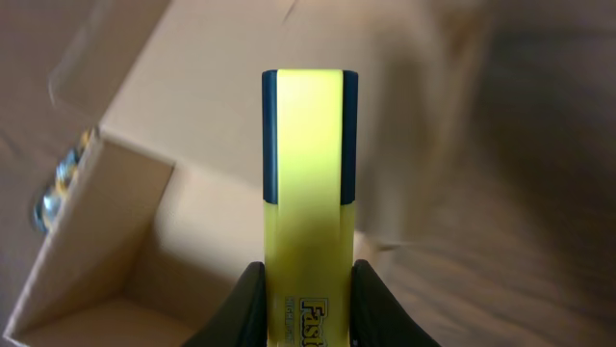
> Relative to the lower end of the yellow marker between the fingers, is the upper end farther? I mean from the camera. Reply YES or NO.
NO
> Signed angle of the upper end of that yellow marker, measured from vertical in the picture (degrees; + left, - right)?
1
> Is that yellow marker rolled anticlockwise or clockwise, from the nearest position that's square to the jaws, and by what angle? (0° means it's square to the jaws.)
1 deg anticlockwise
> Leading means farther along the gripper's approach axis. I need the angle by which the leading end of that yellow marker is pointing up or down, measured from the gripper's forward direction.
72 deg up
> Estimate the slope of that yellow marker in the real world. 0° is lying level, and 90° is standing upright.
13 deg
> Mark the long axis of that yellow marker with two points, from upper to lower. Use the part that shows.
(x=305, y=69) and (x=309, y=346)
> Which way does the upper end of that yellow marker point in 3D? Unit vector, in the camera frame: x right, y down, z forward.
[-0.01, -0.99, -0.11]
